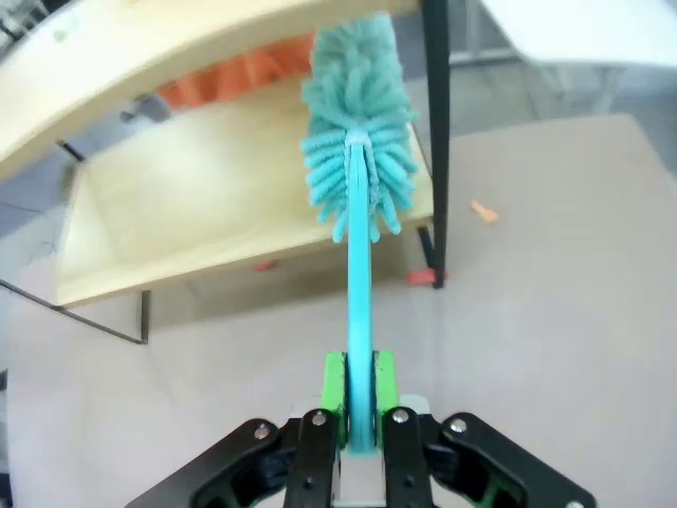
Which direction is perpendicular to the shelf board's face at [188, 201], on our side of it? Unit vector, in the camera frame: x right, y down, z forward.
[-0.21, -0.40, -0.89]
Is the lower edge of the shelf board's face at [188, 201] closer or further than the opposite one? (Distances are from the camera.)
Closer
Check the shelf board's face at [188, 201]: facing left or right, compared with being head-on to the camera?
Left
